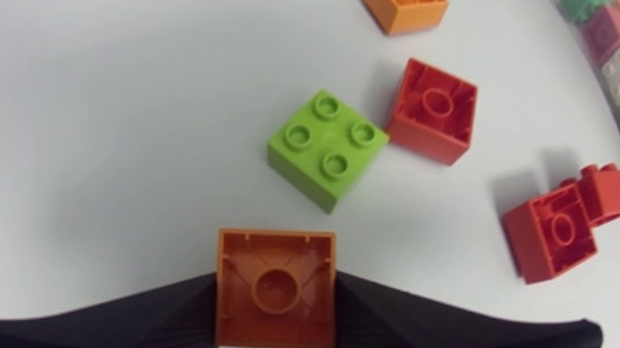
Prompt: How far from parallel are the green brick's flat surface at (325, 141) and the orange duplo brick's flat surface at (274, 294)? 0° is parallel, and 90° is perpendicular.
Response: 12°.

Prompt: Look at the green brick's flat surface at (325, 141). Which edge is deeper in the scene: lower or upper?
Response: The upper edge.

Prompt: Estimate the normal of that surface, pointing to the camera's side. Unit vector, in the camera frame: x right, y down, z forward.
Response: x=0.09, y=-0.39, z=-0.92

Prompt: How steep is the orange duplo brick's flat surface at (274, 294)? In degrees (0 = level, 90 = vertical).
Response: 12°.

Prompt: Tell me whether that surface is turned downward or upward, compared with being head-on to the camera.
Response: Upward.

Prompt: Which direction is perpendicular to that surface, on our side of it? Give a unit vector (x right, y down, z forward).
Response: x=0.05, y=-0.56, z=-0.82

